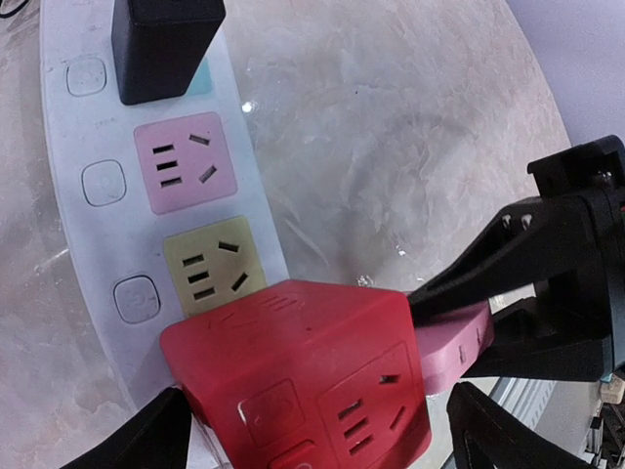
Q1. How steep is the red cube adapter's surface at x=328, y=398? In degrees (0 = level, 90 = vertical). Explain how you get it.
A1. Normal (right, down, forward): [0.52, -0.08, -0.85]
Up: [0.51, -0.07, -0.86]
Result: 1°.

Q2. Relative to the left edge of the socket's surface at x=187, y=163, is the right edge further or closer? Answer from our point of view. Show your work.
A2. Normal (right, down, forward): [0.50, -0.05, -0.86]
Result: Further.

